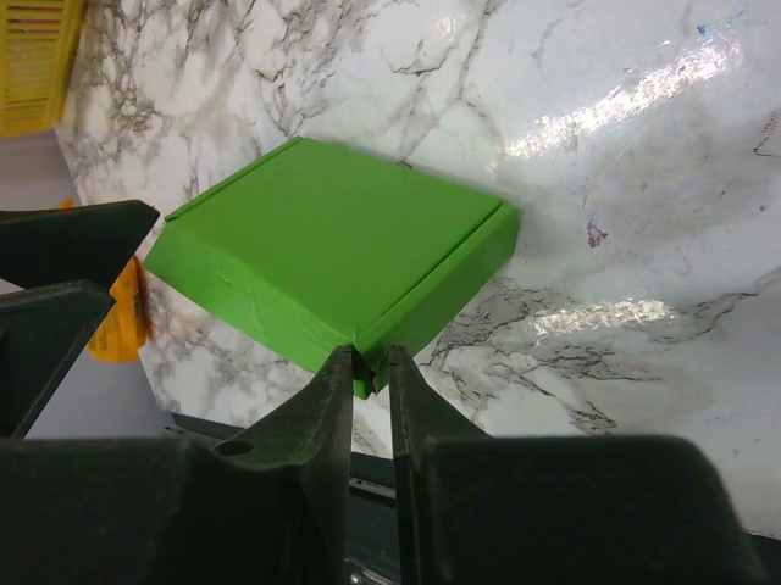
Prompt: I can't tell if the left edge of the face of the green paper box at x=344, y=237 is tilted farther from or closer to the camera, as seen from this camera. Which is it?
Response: farther from the camera

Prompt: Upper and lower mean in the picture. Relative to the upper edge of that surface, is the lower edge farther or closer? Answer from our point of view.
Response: closer

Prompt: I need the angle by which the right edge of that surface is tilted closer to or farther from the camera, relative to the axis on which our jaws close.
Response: 8° closer to the camera

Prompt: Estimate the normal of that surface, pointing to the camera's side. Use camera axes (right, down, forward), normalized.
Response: (-0.15, -0.70, -0.70)

